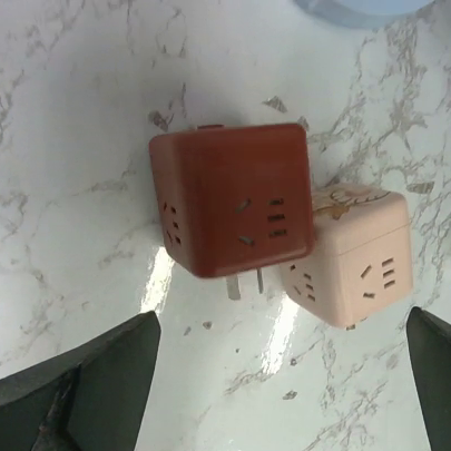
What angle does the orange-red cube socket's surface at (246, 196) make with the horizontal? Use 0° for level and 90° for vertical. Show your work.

Normal (right, down, forward): x=0.38, y=0.16, z=-0.91
Up: x=0.39, y=0.20, z=-0.90
Result: 3 degrees

